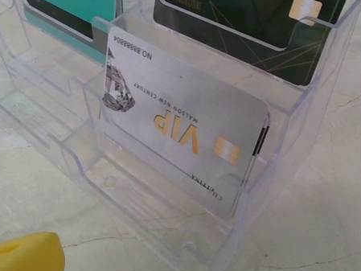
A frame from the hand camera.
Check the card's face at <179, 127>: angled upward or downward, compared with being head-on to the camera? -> Down
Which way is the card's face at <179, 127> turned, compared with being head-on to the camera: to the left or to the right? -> Left
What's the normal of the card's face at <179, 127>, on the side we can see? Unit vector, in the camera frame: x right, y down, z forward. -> (-0.63, 0.25, -0.73)
